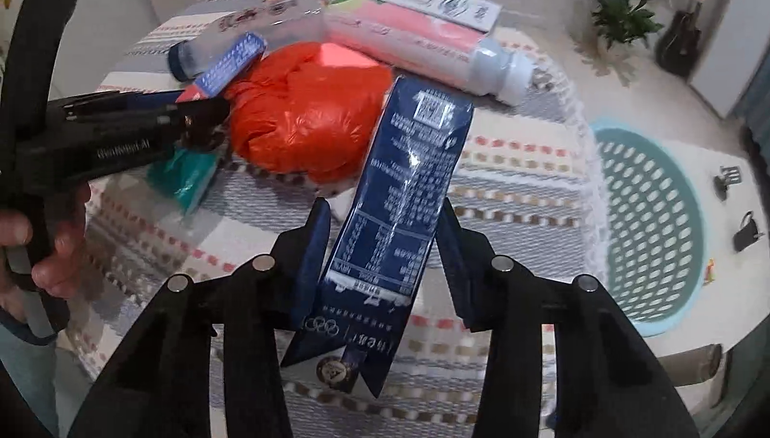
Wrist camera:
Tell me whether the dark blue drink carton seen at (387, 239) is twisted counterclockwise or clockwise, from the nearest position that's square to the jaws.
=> CW.
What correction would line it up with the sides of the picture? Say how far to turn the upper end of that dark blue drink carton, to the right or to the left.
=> Turn it left by 19 degrees.
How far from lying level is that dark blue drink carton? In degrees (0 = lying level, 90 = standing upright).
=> 8 degrees.
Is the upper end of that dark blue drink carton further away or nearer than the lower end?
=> Further away.
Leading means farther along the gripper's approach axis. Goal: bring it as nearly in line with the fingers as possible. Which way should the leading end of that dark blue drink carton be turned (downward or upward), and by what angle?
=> Turn it down by 46 degrees.
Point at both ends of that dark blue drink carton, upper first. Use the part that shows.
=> (435, 84) and (333, 388)
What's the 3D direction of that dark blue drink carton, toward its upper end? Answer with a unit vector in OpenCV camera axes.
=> (0.31, -0.93, 0.21)
